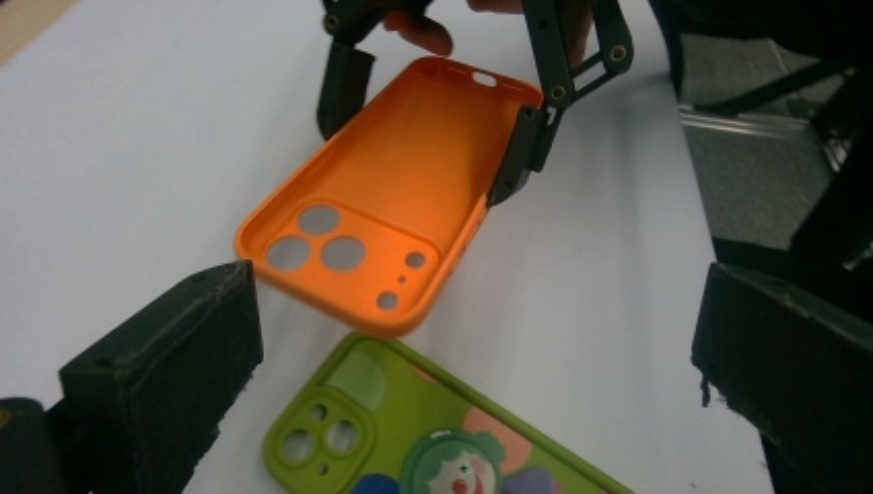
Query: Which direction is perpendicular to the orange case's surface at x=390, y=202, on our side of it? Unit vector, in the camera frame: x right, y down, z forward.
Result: x=0.06, y=-0.59, z=-0.80
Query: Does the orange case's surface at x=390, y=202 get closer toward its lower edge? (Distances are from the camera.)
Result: Yes.
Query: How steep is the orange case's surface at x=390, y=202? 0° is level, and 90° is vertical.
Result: 3 degrees.
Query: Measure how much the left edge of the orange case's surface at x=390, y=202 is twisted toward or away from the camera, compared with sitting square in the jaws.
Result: 3 degrees toward.
